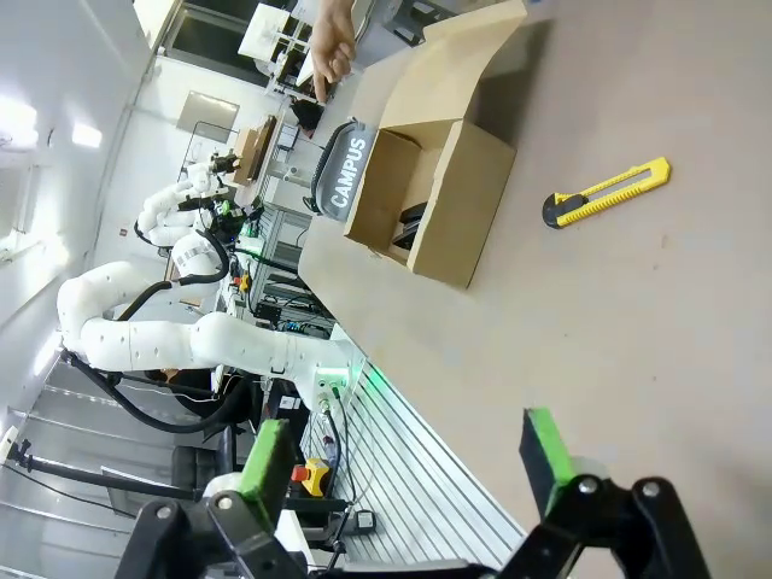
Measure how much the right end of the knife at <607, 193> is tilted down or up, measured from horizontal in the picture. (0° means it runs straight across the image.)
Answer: up by 22°
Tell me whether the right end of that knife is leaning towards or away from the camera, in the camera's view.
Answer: towards the camera
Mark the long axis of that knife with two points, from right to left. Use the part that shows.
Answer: <671, 167> and <542, 219>
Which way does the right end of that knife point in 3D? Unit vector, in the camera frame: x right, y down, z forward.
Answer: (0.54, -0.22, -0.81)
